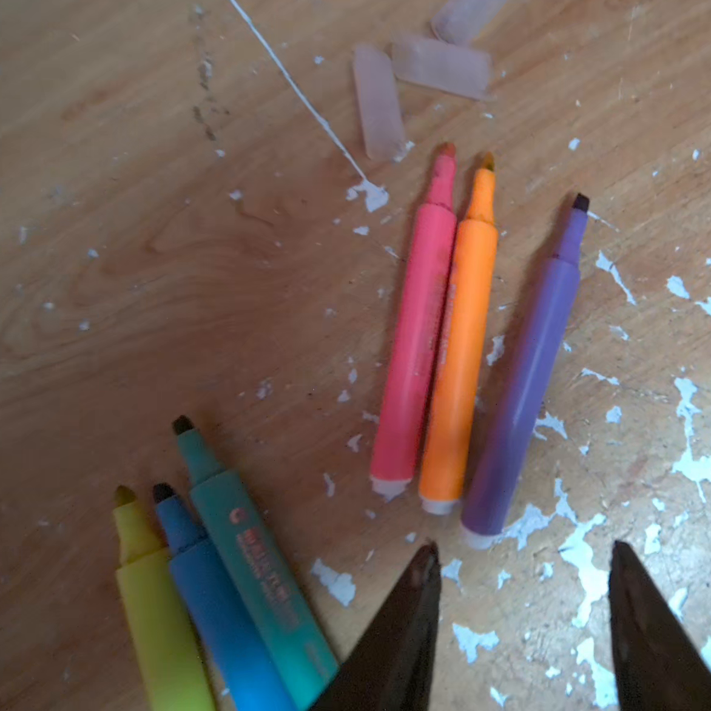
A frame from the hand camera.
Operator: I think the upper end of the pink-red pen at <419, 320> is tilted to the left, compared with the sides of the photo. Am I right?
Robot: Nope
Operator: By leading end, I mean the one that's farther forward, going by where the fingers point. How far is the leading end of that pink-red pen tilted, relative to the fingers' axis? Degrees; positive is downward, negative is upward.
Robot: -60
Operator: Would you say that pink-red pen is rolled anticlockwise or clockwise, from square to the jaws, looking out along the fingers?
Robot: Clockwise
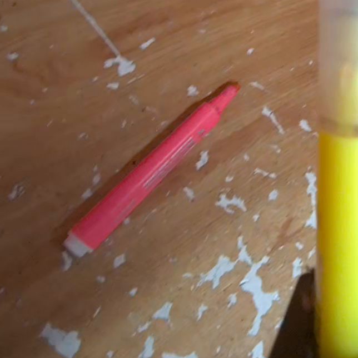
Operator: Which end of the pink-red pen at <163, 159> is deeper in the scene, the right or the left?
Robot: Right
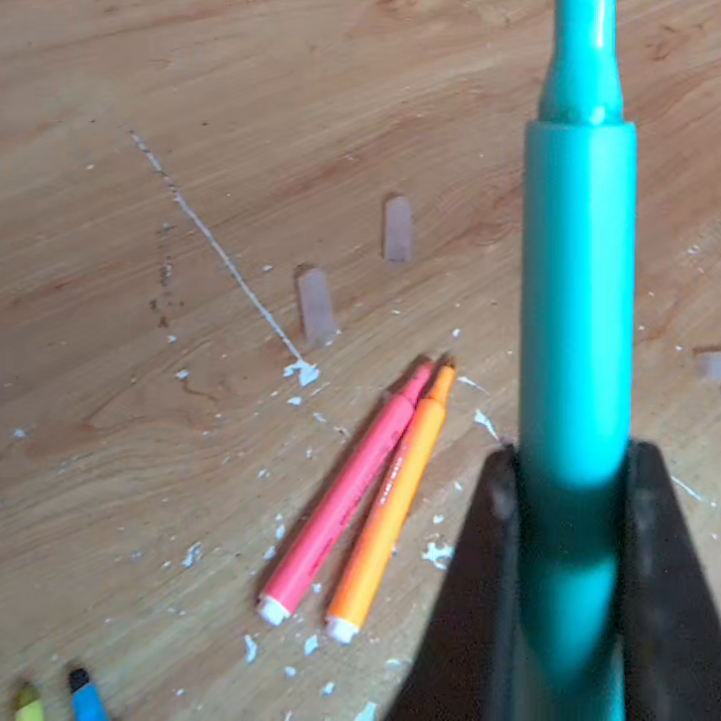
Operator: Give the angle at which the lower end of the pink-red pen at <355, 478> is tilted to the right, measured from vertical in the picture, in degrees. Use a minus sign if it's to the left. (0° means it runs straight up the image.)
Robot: -32
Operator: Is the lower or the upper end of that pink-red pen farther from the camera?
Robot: Upper
